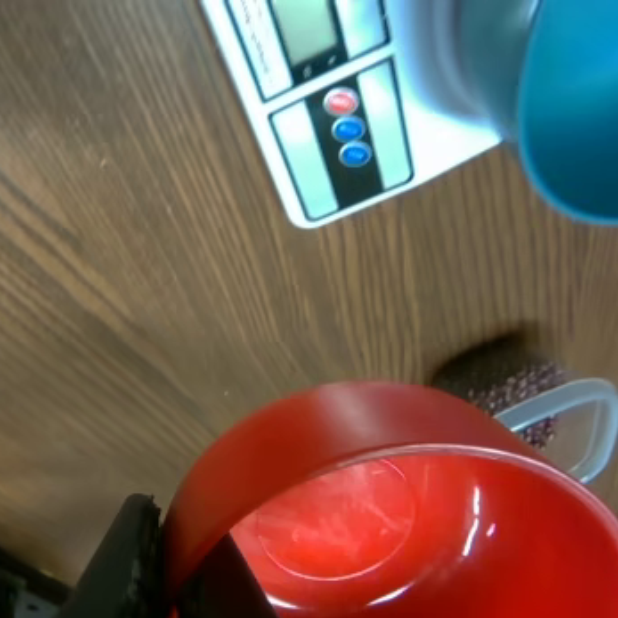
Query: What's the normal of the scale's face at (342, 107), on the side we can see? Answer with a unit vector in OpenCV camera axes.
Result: x=0.27, y=0.71, z=-0.65
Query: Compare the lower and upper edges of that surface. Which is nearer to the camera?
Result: The upper edge
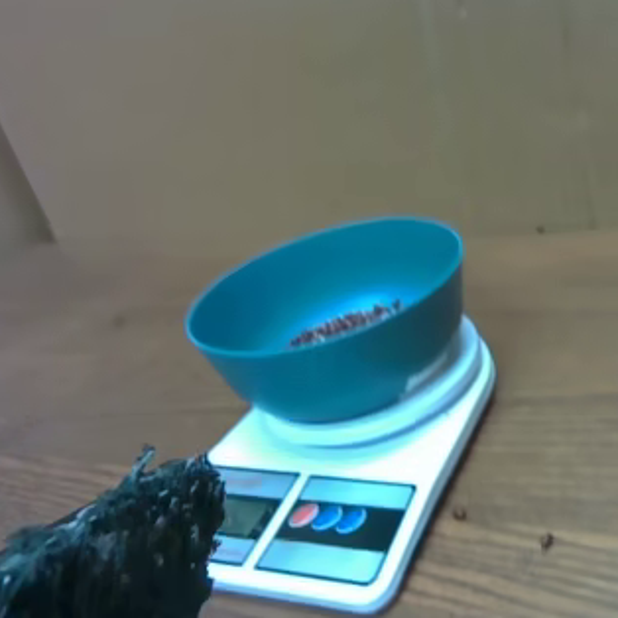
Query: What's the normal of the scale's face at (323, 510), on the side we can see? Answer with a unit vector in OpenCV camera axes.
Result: x=-0.36, y=-0.79, z=-0.49
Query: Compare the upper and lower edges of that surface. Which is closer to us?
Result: The lower edge
